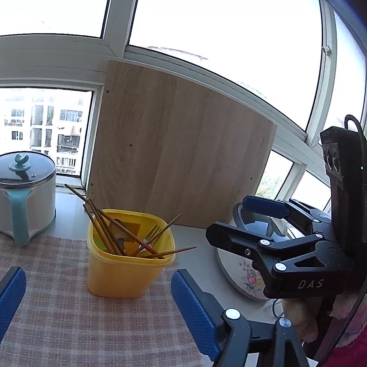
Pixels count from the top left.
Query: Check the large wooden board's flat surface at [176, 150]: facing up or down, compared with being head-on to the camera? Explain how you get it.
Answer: Normal (right, down, forward): (0.36, 0.37, -0.86)
Result: down
